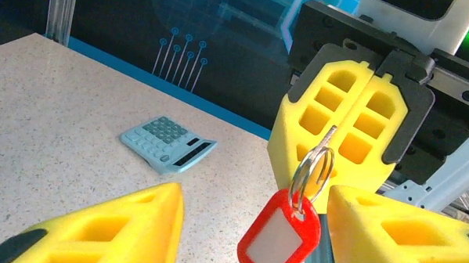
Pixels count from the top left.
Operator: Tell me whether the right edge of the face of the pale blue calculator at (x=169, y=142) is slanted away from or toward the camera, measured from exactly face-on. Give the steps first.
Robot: Normal (right, down, forward): [0.26, -0.80, -0.54]
Result: Away from the camera.
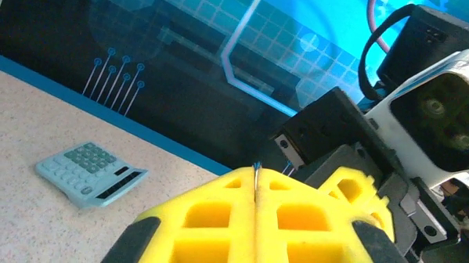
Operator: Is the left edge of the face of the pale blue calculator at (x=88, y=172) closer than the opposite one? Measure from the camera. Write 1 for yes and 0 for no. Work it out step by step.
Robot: Normal (right, down, forward): [0.37, -0.83, -0.43]
Result: 1
